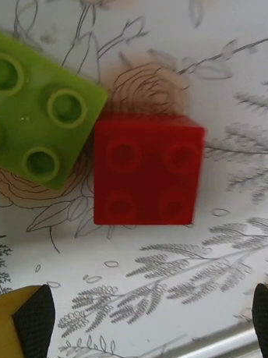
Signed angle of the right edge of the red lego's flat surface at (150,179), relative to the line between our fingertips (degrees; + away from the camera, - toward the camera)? 9
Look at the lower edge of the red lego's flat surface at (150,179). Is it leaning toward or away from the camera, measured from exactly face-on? Away from the camera
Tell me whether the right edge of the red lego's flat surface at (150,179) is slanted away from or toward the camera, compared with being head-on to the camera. Away from the camera
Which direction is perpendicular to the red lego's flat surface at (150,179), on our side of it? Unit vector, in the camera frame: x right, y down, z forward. x=0.11, y=0.36, z=-0.93
